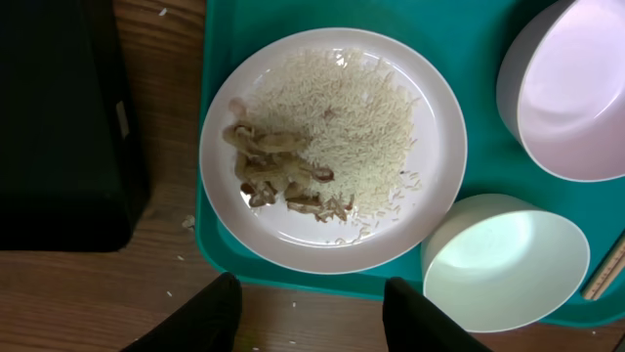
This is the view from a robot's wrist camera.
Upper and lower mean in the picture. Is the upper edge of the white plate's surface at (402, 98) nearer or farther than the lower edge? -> Nearer.
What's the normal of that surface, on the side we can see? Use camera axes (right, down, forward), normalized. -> x=0.02, y=0.45, z=-0.89
